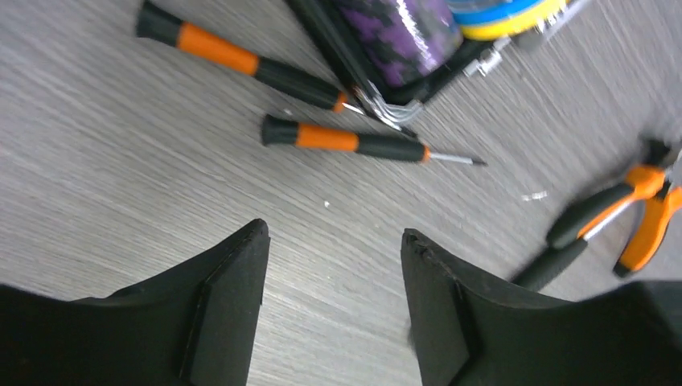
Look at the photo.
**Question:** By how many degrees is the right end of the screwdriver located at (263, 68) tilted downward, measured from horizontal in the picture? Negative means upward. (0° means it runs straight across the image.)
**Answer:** 23

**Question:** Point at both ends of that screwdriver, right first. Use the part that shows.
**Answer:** (365, 112) and (138, 16)

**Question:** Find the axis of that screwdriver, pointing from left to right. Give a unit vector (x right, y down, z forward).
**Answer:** (0.87, 0.26, 0.42)

